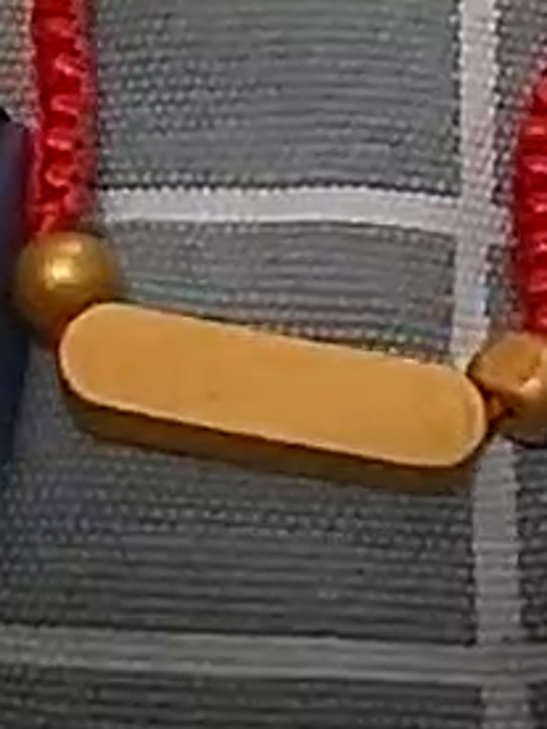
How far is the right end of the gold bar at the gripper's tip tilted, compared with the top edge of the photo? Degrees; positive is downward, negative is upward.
12
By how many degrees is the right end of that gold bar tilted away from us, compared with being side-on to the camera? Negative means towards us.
-3
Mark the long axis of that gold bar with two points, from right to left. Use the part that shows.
[484, 441] and [55, 351]
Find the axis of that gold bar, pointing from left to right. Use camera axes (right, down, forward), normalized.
x=0.98, y=0.21, z=-0.06
